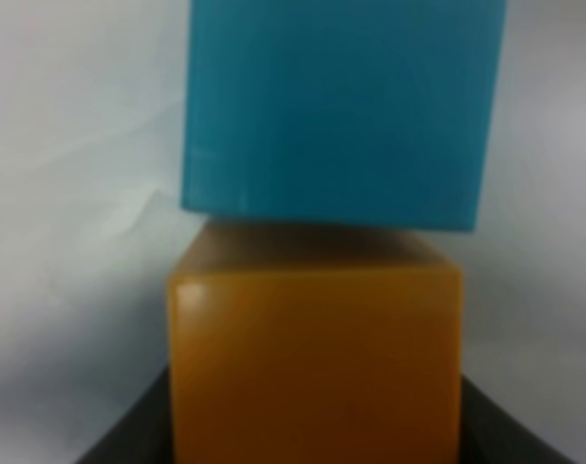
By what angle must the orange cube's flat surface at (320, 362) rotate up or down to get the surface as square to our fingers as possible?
Turn it down by 11°.
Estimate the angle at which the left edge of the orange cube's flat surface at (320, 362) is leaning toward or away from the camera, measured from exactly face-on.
Toward by 7°.
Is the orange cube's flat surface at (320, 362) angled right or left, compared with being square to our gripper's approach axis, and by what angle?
Right by 2°.
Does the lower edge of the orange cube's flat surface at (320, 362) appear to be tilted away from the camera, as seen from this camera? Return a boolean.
True
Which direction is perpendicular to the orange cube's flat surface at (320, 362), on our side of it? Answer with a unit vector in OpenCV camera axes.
[0.07, 0.19, -0.98]
